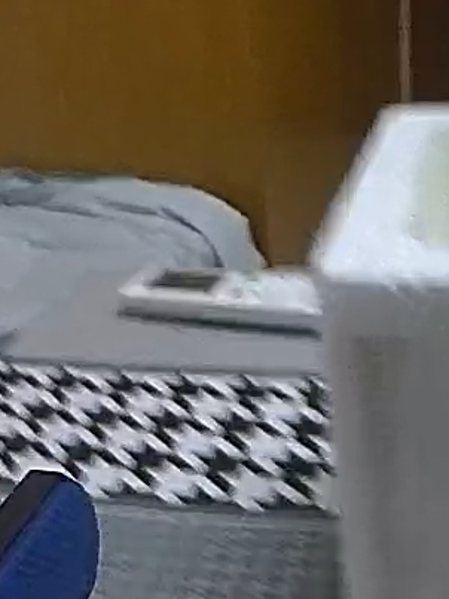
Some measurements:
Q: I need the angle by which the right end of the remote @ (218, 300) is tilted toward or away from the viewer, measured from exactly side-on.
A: toward the viewer by 22 degrees
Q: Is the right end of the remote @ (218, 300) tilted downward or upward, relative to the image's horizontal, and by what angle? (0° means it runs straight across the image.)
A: downward by 3 degrees
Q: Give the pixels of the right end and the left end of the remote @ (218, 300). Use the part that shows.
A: (319, 304) and (118, 294)
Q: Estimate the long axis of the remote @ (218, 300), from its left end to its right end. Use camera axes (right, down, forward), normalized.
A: x=0.93, y=0.04, z=-0.36
